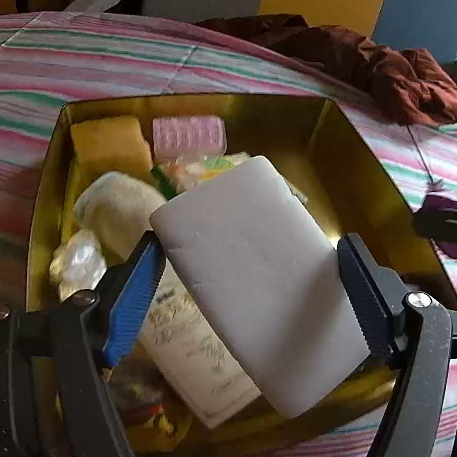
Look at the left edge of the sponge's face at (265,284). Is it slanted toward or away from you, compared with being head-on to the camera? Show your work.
Normal (right, down, forward): (0.09, -0.25, -0.96)
Result: Toward me
